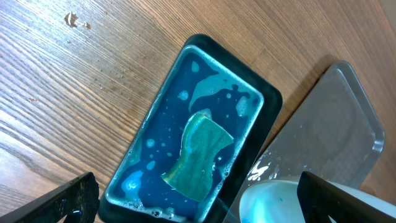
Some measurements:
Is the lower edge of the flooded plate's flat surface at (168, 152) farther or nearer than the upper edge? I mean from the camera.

farther

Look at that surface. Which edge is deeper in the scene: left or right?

the right edge

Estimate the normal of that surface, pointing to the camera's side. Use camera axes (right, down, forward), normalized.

(0.34, 0.13, -0.93)

